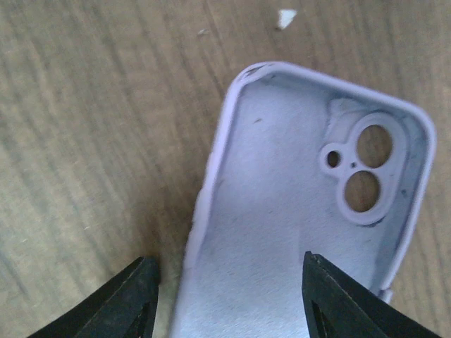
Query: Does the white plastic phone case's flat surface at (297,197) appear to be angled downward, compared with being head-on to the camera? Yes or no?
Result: Yes.
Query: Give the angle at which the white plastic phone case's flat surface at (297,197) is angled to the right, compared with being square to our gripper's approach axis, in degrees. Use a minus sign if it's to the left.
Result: 11
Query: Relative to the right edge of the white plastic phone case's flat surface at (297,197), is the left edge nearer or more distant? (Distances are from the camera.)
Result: Nearer.
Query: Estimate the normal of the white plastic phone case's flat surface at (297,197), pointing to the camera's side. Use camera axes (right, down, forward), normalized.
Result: [0.17, 0.12, -0.98]
